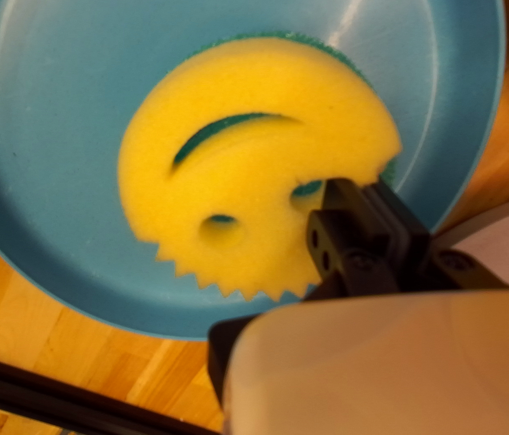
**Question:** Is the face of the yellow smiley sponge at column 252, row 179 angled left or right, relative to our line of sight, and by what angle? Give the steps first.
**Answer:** Normal (right, down, forward): (0.11, 0.55, -0.82)
Result: Right by 7°

